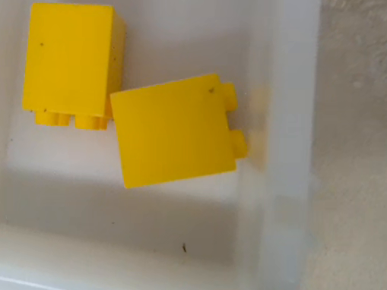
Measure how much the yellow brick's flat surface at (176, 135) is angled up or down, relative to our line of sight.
1 degree down
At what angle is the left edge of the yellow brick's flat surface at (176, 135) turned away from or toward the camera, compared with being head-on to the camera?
3 degrees away
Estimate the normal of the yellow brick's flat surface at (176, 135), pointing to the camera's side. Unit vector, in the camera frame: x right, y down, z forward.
[-0.02, 0.03, -1.00]
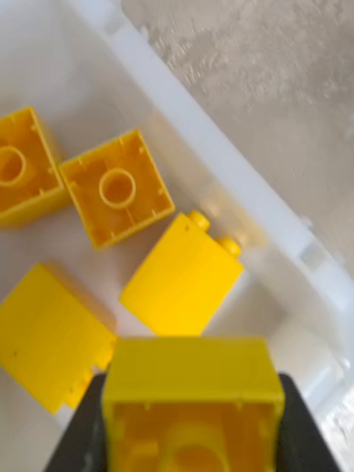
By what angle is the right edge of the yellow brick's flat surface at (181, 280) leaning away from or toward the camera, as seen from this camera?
6 degrees away
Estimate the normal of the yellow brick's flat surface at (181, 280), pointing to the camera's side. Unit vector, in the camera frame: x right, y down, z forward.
[0.09, 0.02, -1.00]
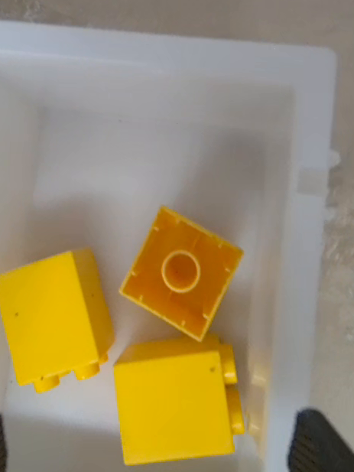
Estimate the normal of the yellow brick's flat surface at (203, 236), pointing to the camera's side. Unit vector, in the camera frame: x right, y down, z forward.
[-0.03, 0.04, -1.00]
